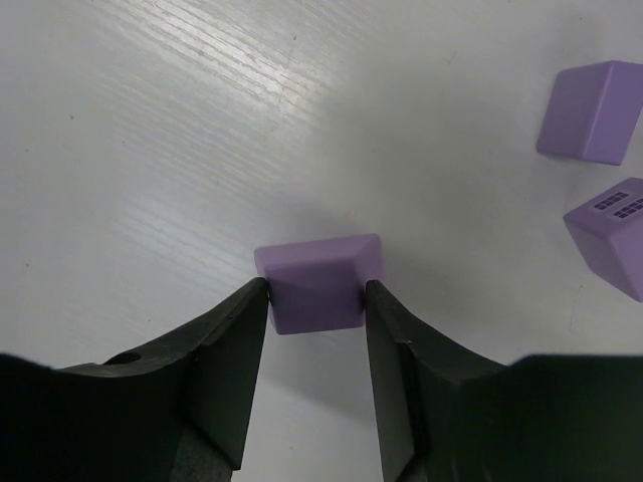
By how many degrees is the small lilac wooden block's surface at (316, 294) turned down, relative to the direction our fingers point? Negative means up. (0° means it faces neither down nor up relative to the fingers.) -27
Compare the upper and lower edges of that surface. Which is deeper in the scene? The lower edge
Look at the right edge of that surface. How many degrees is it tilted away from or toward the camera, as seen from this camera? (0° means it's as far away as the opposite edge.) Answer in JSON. {"direction": "toward", "degrees": 4}
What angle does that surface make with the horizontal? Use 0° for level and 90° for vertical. 6 deg
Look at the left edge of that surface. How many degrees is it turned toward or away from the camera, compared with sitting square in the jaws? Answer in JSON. {"direction": "away", "degrees": 2}
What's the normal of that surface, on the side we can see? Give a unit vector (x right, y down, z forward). (-0.06, 0.39, -0.92)
